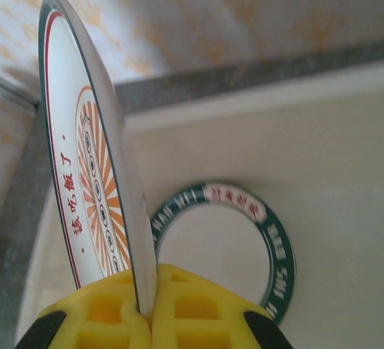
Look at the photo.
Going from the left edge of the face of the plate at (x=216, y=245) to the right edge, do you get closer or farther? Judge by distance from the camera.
closer

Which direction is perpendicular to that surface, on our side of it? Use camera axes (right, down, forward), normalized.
x=-0.45, y=-0.26, z=-0.85

